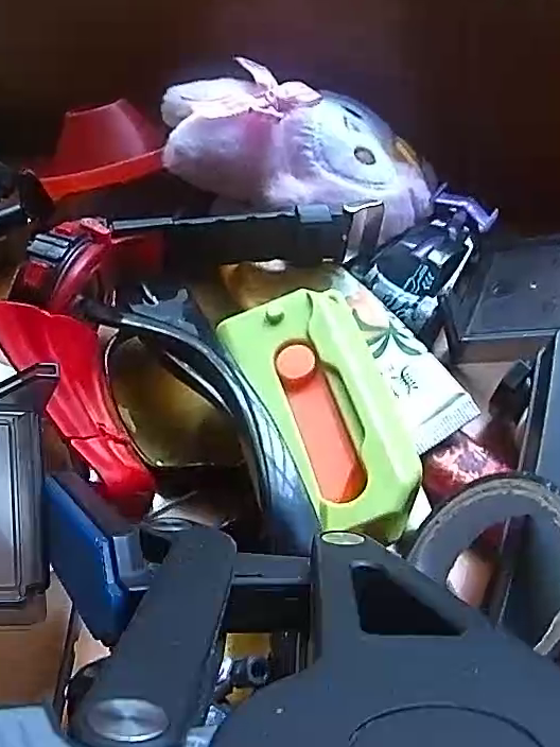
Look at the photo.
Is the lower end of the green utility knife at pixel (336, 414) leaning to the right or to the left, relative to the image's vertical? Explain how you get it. Ends: lower (387, 542); upper (279, 288)
Result: right
